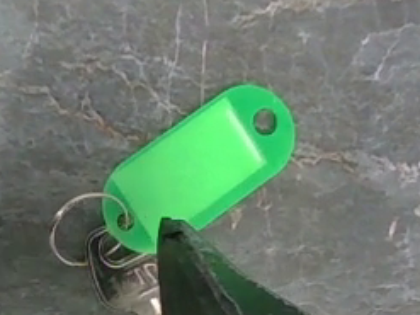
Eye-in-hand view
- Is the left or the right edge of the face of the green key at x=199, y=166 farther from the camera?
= the right edge
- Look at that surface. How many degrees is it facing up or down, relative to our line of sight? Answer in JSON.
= {"direction": "none", "degrees": 0}
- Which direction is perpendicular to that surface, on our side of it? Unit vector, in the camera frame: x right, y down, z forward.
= (0.29, -0.01, -0.96)
